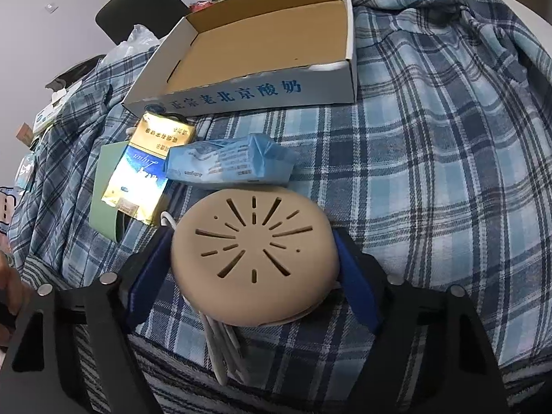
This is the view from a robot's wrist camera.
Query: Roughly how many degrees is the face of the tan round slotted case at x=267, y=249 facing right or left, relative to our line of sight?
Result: 0°
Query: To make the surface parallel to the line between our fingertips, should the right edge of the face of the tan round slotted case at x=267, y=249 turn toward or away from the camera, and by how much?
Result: Turn it away from the camera by 4°
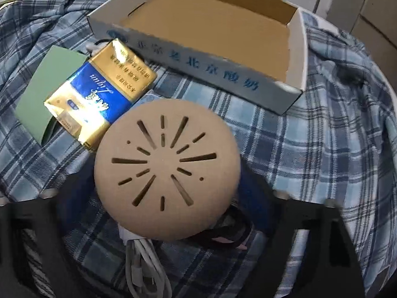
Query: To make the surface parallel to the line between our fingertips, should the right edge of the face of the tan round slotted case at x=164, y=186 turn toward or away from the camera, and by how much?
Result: Turn it away from the camera by 3°
